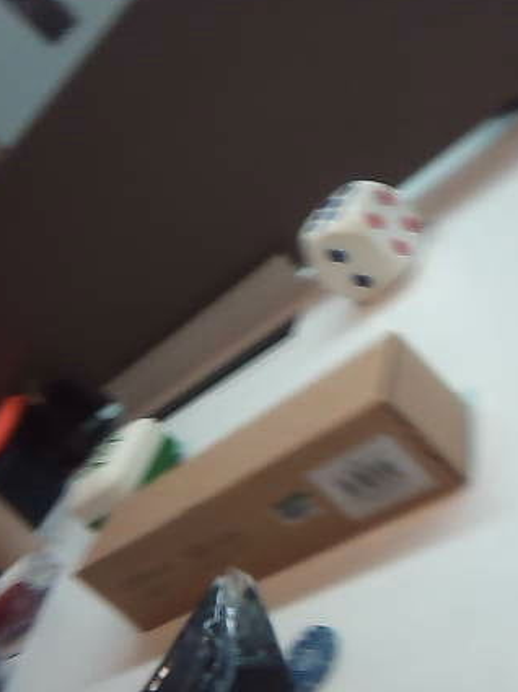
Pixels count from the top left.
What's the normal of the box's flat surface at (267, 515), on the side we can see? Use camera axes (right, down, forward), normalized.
(-0.30, 0.55, -0.78)
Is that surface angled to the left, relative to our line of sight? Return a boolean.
true
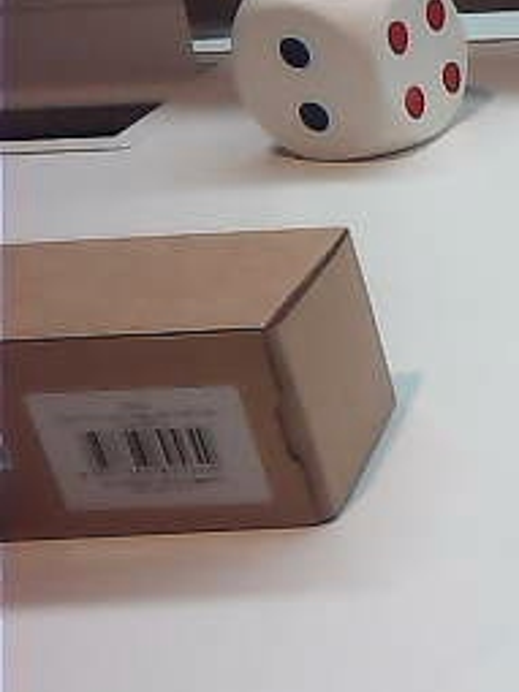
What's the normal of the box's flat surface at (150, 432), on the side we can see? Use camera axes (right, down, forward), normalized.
(-0.38, 0.48, -0.79)
